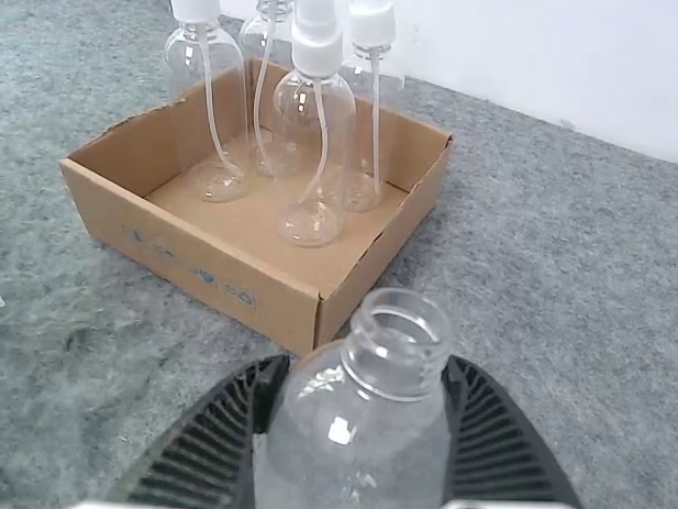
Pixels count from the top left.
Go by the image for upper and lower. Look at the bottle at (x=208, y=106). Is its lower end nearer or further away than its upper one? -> further away
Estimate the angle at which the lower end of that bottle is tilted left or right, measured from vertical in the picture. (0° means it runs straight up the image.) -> right by 5°
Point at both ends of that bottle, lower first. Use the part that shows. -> (x=217, y=201) and (x=199, y=0)
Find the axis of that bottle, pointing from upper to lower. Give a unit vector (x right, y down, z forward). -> [-0.14, 0.60, 0.79]
